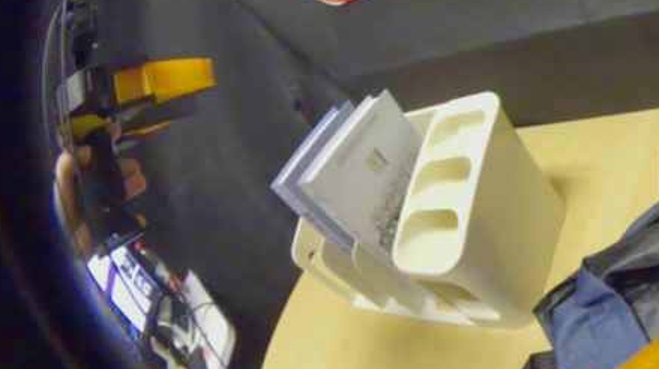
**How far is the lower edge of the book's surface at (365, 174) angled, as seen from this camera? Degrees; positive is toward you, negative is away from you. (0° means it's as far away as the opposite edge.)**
10

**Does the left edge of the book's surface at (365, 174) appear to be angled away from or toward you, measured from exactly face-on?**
toward

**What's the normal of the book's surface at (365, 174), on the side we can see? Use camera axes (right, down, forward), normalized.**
x=0.52, y=-0.12, z=-0.85

